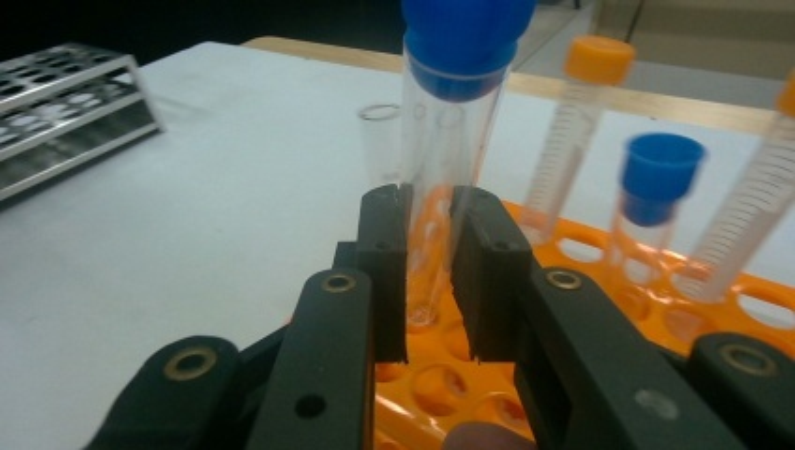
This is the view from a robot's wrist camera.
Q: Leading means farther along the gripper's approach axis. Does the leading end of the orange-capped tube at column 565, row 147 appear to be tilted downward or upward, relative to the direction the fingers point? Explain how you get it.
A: Ends: lower column 528, row 242; upper column 607, row 38
Axis, upper to lower (right, down, forward): x=-0.06, y=0.74, z=0.67
Fingers: x=-0.01, y=-0.31, z=0.95
Result: Down
